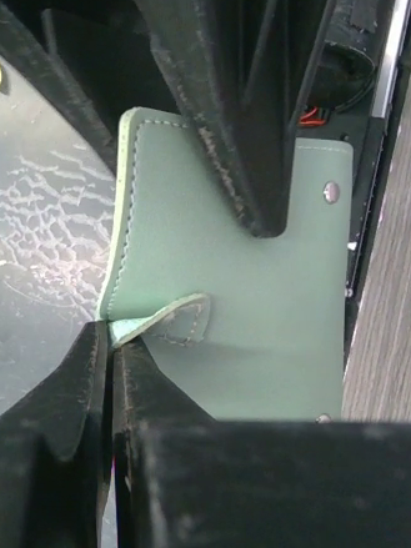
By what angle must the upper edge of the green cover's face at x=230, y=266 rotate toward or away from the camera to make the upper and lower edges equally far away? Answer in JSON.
{"turn": "away", "degrees": 11}
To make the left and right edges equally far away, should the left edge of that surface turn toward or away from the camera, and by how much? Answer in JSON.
{"turn": "away", "degrees": 35}
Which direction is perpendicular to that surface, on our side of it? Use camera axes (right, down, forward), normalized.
(0.53, 0.17, -0.83)
